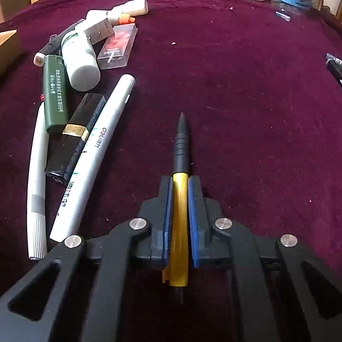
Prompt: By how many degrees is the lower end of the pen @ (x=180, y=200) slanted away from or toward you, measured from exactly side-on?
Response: 27° toward me.

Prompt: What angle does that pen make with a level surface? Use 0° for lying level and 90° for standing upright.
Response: 3°.

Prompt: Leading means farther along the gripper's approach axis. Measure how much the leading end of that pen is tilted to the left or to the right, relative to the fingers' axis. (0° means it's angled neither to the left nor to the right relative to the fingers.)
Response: 1° to the right.

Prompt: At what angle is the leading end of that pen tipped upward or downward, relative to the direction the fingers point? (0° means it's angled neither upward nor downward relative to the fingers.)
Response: 32° upward.

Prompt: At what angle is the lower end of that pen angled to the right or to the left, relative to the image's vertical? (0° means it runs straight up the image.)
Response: 1° to the left.

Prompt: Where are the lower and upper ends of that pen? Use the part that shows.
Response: (x=178, y=287) and (x=182, y=113)

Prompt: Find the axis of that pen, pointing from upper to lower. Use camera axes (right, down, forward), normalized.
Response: x=-0.05, y=0.86, z=-0.51

